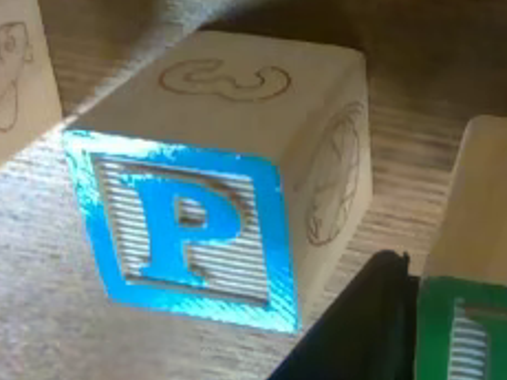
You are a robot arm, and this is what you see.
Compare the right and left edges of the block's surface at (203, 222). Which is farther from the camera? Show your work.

Normal (right, down, forward): (-0.42, 0.57, -0.70)
Result: The left edge

